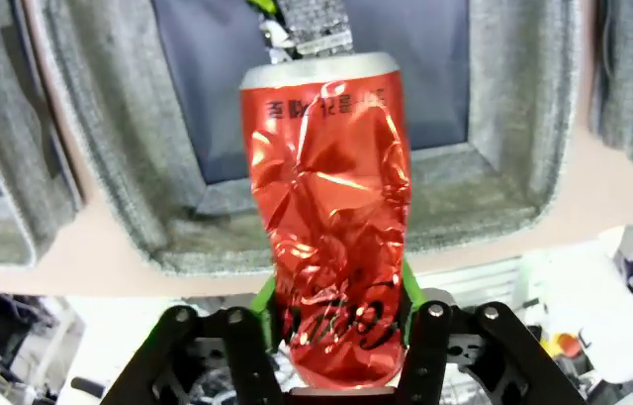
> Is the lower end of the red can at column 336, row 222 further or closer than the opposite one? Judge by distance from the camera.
further
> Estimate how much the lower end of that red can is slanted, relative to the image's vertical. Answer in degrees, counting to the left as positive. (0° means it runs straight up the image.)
-3
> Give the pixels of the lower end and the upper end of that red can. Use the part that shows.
column 344, row 388 and column 325, row 56
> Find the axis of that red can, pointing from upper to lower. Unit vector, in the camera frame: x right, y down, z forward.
[0.07, 0.93, 0.37]
